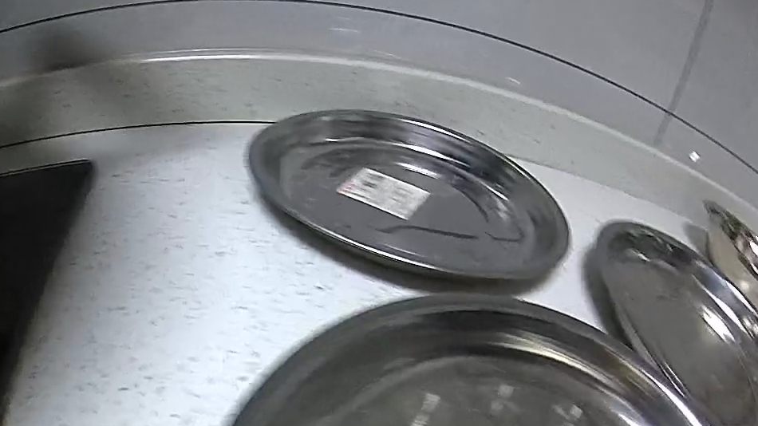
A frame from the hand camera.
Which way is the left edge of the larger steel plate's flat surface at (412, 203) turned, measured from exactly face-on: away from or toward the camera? Toward.
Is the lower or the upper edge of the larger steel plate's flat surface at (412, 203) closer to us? Lower.
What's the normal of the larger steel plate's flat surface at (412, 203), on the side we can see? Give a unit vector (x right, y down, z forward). (0.21, -0.82, -0.53)
